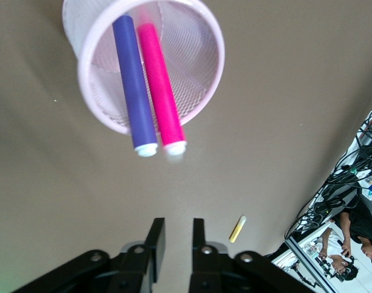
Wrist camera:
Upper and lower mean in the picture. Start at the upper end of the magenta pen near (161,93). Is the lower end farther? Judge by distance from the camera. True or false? False
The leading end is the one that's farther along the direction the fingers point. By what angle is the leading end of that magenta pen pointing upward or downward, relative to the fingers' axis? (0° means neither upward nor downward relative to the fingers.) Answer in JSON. {"direction": "up", "degrees": 68}
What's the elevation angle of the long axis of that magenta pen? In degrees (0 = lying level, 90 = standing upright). 59°
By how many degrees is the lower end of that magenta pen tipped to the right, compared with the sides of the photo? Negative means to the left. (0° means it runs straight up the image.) 13
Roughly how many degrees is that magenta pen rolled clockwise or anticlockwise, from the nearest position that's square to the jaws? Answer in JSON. {"direction": "anticlockwise", "degrees": 14}
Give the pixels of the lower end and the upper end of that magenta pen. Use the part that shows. (176,155) and (145,23)
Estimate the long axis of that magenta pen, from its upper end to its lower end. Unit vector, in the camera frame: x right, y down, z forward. [0.24, 0.94, -0.26]
